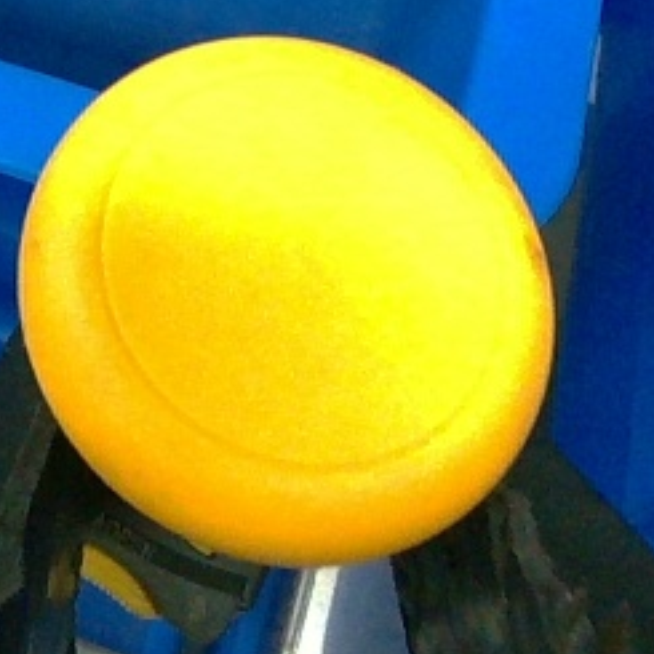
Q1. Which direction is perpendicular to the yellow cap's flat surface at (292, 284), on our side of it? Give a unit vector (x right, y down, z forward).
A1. (0.22, -0.24, -0.94)

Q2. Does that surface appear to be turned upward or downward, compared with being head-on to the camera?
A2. up

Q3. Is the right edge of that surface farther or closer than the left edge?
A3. farther

